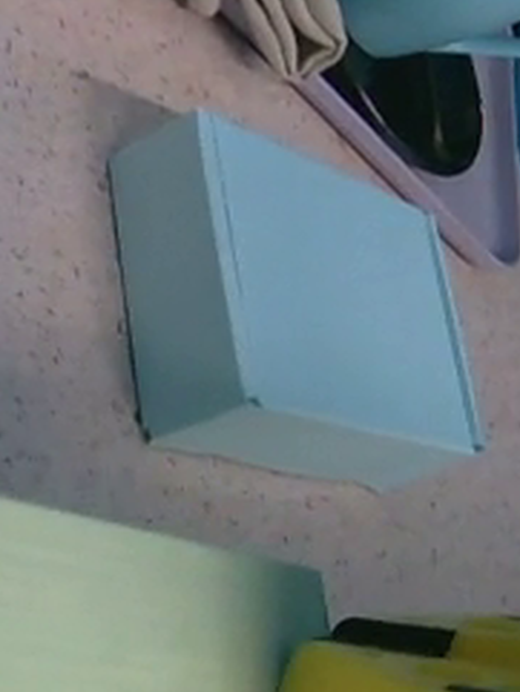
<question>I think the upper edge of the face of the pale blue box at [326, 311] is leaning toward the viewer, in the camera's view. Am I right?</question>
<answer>no</answer>
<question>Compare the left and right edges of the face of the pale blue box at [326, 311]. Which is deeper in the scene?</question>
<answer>right</answer>
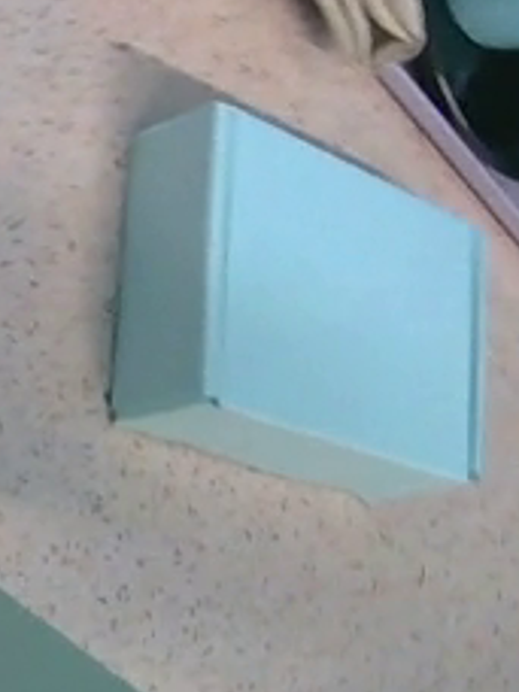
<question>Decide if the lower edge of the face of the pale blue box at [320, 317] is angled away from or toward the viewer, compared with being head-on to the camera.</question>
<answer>toward</answer>
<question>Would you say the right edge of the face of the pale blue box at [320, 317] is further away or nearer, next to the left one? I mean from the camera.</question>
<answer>further away</answer>
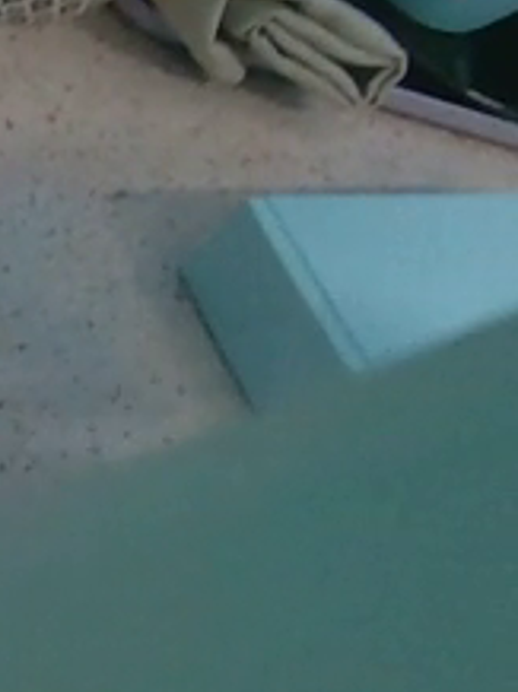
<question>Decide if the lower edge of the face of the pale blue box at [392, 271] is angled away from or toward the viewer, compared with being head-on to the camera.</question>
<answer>toward</answer>
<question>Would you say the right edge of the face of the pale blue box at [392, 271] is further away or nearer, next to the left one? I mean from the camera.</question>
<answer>further away</answer>
